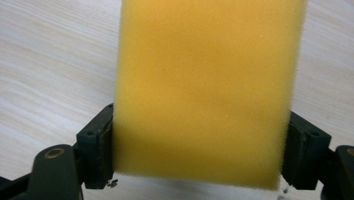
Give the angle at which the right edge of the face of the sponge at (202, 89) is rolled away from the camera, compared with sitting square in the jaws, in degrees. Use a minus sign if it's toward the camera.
-3
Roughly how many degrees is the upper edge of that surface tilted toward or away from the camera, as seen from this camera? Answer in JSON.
{"direction": "toward", "degrees": 3}
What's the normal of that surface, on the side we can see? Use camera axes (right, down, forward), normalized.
x=-0.05, y=0.11, z=-0.99
